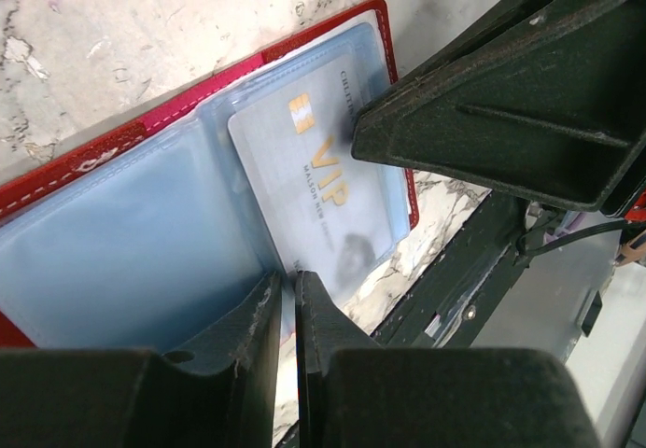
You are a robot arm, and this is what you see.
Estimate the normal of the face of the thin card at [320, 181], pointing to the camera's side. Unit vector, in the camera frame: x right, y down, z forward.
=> x=0.67, y=0.26, z=-0.69
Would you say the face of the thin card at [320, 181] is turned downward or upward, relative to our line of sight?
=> Down
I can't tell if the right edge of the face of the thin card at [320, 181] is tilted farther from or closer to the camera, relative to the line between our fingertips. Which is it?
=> Farther
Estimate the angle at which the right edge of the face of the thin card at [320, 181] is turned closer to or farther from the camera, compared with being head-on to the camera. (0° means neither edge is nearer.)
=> 43 degrees farther
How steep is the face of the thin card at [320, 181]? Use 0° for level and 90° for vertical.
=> 3 degrees
